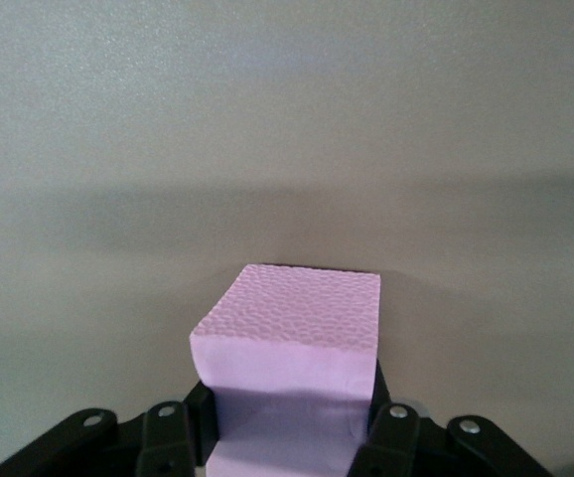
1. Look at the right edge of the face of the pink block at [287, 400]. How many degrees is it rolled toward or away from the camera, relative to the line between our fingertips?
5° toward
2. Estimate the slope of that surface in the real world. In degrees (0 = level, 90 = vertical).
3°
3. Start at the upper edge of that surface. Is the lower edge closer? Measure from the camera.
no
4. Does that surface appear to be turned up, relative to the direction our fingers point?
no
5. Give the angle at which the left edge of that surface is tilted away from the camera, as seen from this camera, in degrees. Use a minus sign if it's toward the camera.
13
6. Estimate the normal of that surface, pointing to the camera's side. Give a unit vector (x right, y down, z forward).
x=-0.17, y=0.35, z=-0.92
